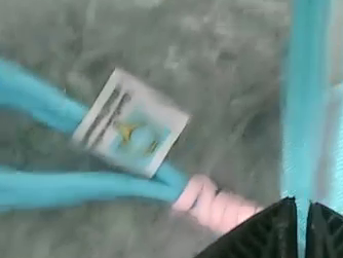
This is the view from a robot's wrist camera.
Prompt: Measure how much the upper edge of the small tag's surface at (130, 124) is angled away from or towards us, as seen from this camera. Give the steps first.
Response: Normal (right, down, forward): [0.20, -0.12, -0.97]
Result: 7 degrees away from us

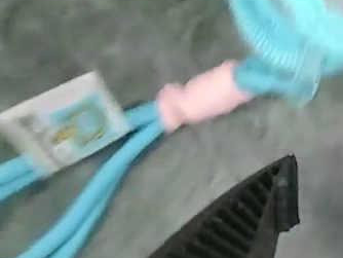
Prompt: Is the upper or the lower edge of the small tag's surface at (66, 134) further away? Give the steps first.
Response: Normal (right, down, forward): [0.03, 0.28, -0.96]
Result: The lower edge

